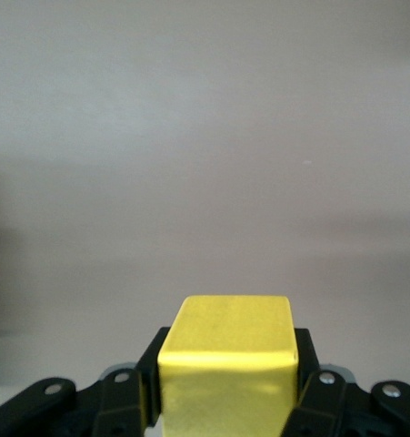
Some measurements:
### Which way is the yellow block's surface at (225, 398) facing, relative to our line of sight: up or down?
down

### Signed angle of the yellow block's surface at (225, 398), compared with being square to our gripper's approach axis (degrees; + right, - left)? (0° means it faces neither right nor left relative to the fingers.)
-2

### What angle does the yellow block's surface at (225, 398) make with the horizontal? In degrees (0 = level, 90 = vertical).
7 deg

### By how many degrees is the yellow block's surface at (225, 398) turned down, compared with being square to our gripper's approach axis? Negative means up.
-1

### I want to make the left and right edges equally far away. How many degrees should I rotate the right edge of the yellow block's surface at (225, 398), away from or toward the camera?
turn it 7 deg away from the camera

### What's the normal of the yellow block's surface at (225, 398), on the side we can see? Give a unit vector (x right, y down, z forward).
(-0.17, 0.09, -0.98)

